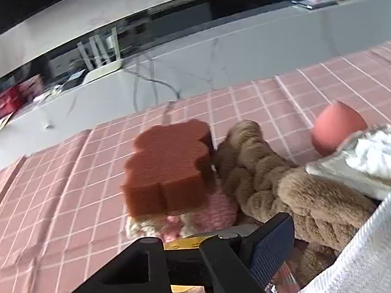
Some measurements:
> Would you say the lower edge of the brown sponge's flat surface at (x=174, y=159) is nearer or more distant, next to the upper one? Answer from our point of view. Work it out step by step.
Normal (right, down, forward): [-0.21, -0.88, -0.43]
Result: Nearer
